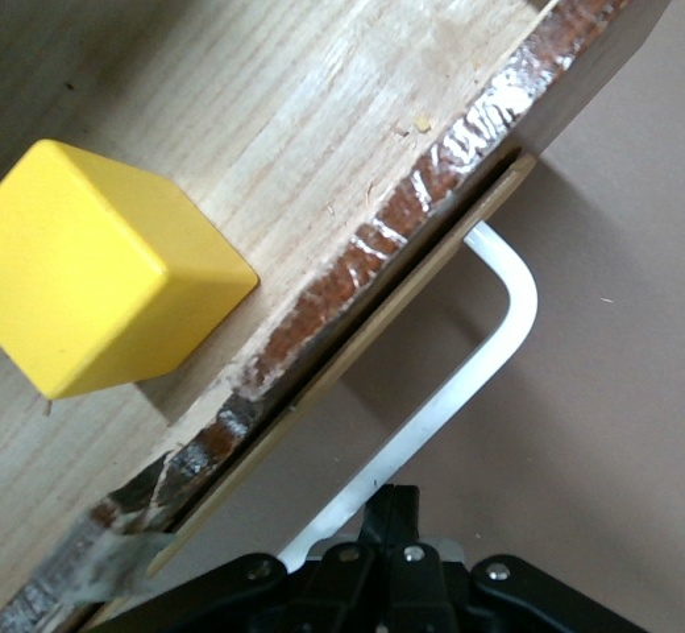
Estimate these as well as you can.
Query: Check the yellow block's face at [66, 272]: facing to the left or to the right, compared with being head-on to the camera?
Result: to the left
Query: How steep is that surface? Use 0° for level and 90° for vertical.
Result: 2°
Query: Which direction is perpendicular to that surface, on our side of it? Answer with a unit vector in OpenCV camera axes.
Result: [-0.29, 0.01, -0.96]
